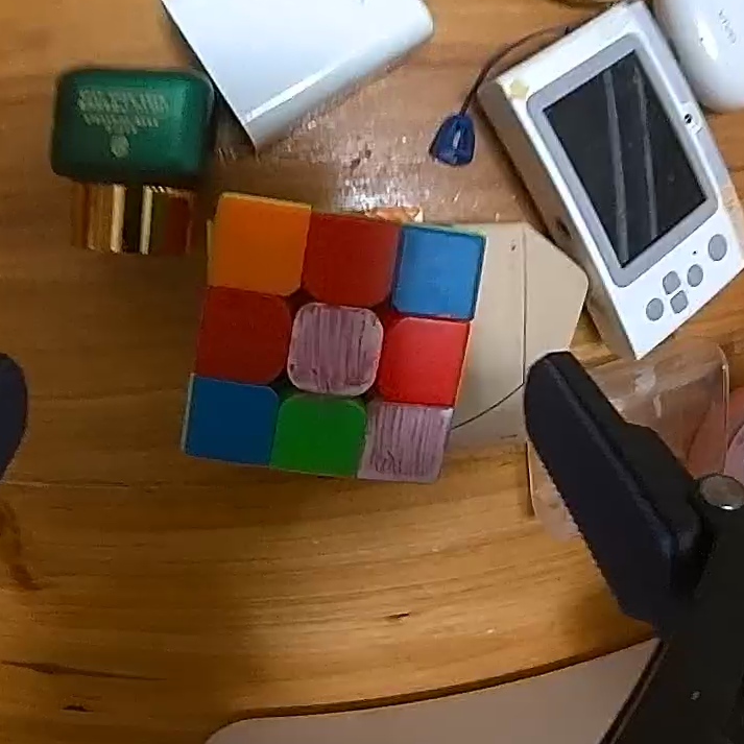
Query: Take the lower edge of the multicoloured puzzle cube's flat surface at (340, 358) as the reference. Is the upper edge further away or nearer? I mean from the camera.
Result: Nearer
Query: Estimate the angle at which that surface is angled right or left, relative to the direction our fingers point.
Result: 0 deg
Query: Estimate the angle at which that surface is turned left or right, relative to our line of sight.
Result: 7 deg right
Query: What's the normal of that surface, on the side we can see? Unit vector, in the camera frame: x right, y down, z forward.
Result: x=0.17, y=0.25, z=-0.95
